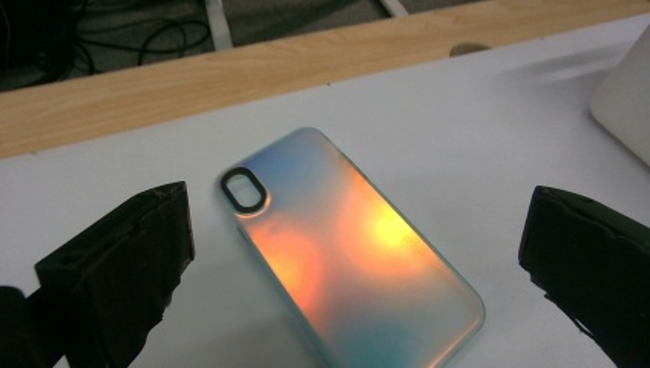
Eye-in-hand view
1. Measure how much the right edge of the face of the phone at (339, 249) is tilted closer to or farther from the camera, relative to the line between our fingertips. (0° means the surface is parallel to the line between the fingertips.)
Farther by 2 degrees.
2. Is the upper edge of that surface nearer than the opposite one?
No.
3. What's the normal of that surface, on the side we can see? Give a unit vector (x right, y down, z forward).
x=0.04, y=-0.49, z=-0.87
